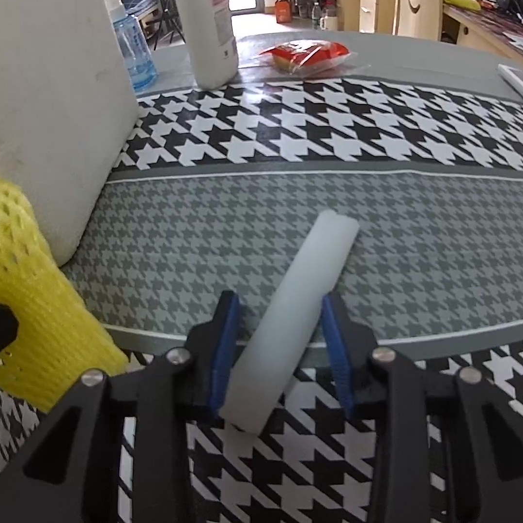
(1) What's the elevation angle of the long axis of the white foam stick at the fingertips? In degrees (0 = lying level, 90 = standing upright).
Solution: 1 degree
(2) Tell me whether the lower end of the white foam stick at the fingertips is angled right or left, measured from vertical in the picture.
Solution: left
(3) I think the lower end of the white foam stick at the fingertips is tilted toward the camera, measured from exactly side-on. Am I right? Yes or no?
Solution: yes
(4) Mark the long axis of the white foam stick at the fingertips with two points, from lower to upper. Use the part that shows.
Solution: (235, 427) and (340, 212)
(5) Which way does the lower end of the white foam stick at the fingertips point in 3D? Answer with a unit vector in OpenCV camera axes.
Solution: x=-0.46, y=0.81, z=-0.37
